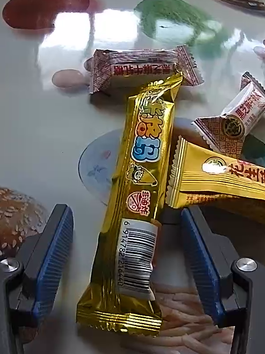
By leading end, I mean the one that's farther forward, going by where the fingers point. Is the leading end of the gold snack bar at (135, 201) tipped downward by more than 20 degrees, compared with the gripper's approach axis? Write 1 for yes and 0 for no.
0
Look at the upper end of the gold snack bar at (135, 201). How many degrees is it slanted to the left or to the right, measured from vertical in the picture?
to the right by 10 degrees
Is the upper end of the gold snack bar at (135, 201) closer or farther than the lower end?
farther
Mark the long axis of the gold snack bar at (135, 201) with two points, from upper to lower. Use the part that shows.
(157, 69) and (110, 330)
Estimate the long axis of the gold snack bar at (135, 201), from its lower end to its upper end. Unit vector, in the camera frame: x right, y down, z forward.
x=0.17, y=-0.89, z=0.42
